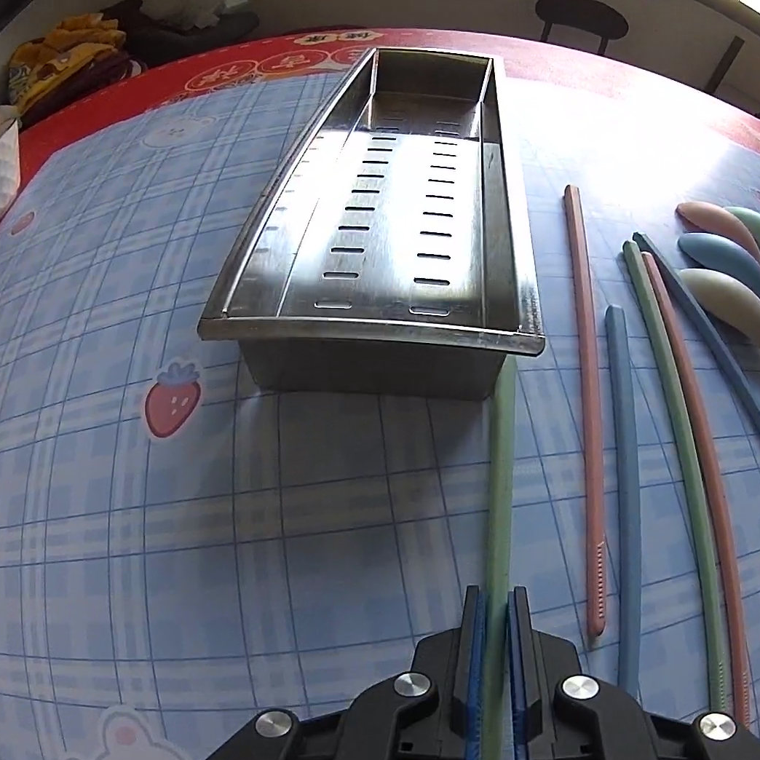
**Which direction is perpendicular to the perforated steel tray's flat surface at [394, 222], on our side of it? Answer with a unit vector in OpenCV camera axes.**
x=-0.03, y=-0.54, z=-0.84

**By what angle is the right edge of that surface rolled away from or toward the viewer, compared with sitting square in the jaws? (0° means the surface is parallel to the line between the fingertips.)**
11 deg away

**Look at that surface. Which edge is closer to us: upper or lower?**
lower

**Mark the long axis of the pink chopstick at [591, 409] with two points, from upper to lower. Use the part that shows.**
[570, 185] and [594, 635]

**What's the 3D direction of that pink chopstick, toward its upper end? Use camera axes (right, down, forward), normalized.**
x=0.16, y=-0.84, z=0.52

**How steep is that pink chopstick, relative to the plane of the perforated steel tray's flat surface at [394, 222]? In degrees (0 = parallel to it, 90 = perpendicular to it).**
1 deg

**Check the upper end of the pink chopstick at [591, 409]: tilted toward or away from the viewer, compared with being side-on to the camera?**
away

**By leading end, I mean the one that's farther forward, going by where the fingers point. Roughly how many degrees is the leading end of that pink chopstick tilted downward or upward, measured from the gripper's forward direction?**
55 deg up

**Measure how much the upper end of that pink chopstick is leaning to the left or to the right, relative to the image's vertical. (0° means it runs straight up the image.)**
3 deg left

